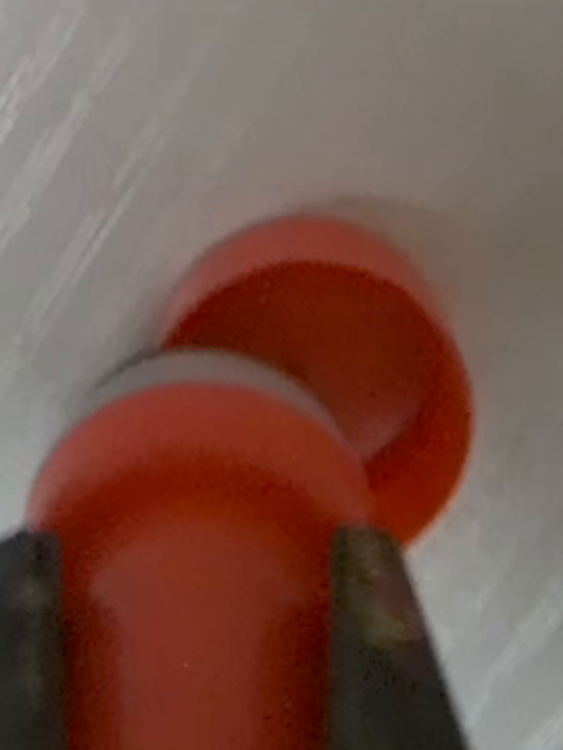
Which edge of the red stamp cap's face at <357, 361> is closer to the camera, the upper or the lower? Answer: upper
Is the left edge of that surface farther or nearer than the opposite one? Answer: nearer
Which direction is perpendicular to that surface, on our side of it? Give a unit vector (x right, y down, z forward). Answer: (0.10, 0.44, -0.89)
